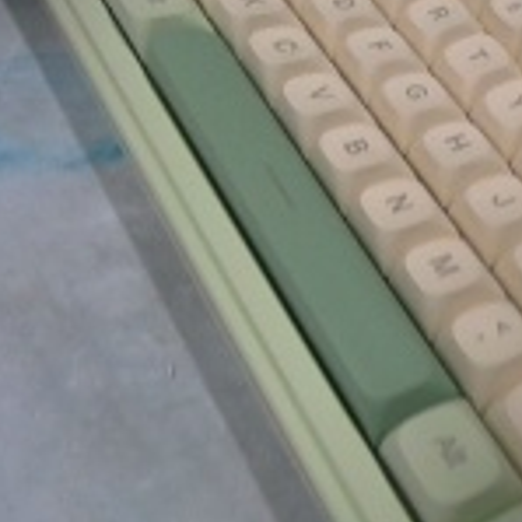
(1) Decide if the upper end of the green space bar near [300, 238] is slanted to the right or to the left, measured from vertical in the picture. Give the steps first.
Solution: Ends: upper [166, 22]; lower [413, 420]
Result: To the left.
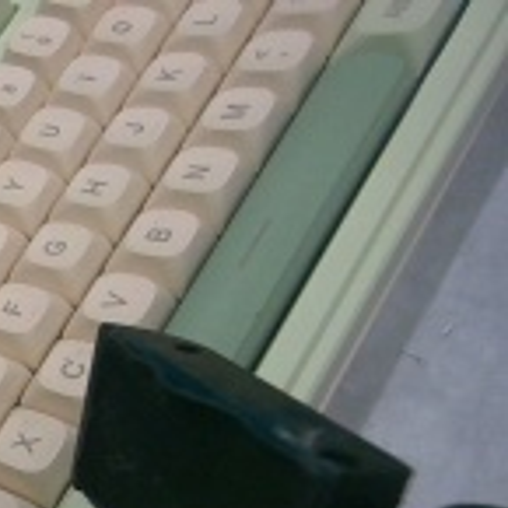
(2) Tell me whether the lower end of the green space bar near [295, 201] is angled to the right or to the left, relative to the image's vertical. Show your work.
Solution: Ends: lower [209, 350]; upper [403, 19]
Result: To the left.
